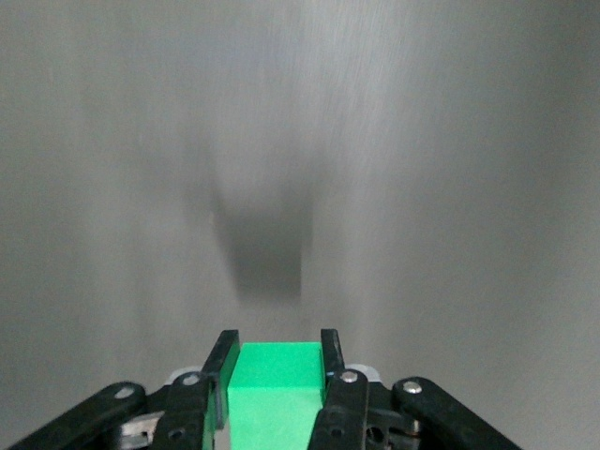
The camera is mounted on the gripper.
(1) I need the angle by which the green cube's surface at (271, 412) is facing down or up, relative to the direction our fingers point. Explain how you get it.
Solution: Normal (right, down, forward): [-0.04, 0.15, -0.99]
Fingers: [0.01, -0.08, 1.00]
Result: 4° down
